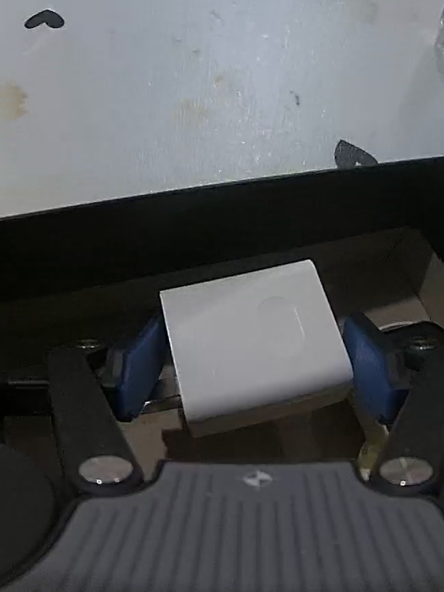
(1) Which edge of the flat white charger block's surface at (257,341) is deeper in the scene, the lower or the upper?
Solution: upper
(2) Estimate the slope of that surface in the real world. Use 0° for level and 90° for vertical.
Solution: 12°
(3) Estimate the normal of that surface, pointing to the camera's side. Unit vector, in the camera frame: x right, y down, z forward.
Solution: (-0.05, -0.52, -0.85)
